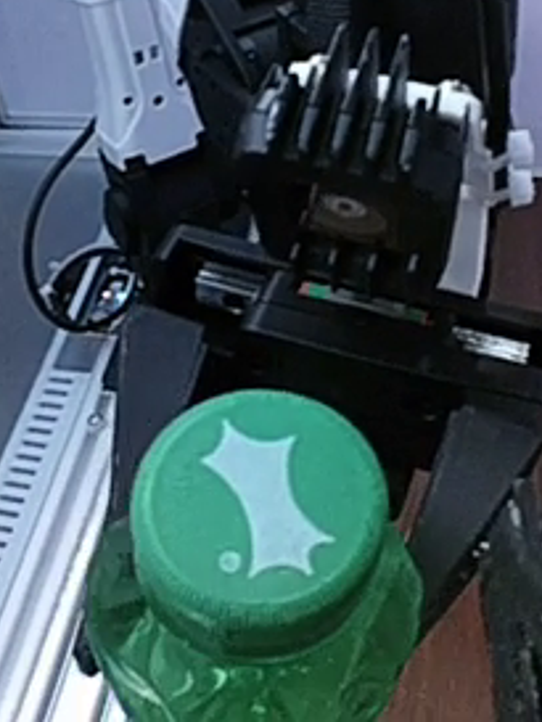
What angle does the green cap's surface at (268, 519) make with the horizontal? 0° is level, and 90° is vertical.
12°
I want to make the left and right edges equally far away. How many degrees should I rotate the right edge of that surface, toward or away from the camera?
0°
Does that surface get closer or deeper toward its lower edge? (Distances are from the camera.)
closer
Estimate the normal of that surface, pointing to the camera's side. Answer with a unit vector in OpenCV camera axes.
(0.00, -0.46, -0.89)
